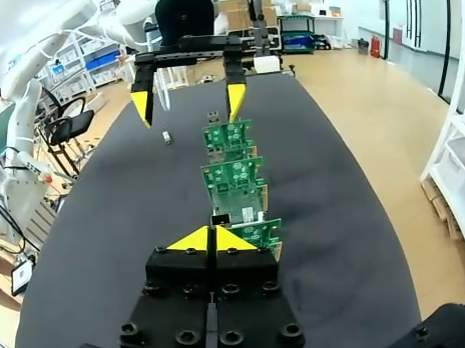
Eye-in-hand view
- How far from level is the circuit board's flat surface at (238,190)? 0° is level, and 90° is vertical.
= 90°
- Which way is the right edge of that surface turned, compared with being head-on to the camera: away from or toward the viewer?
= away from the viewer
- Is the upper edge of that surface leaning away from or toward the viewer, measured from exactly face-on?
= toward the viewer
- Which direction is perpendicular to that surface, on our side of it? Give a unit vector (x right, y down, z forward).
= (0.11, 0.69, -0.71)
